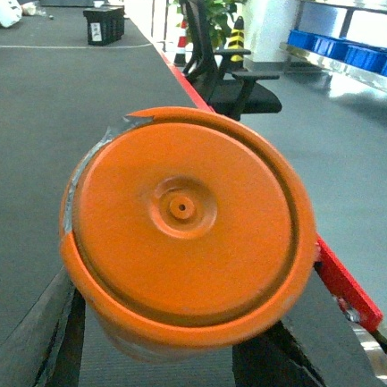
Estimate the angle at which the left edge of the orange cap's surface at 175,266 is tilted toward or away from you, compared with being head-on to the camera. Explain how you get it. Normal (right, down, forward): (0.17, -0.14, -0.98)
Result: 7 degrees toward.
